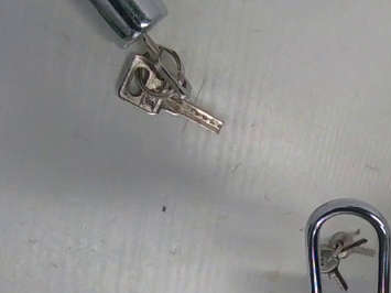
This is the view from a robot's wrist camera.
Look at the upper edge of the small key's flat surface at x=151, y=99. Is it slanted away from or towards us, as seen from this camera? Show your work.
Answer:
Normal (right, down, forward): (0.16, 0.33, -0.93)
Result: Towards.
